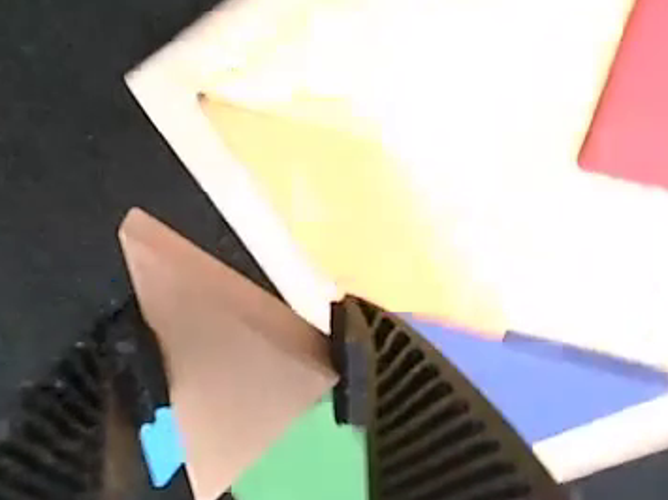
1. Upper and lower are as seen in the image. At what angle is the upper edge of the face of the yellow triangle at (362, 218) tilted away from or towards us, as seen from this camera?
towards by 28 degrees
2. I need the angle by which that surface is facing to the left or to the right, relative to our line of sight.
left by 1 degree
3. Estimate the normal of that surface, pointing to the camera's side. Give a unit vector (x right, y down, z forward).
[-0.05, 0.51, -0.86]
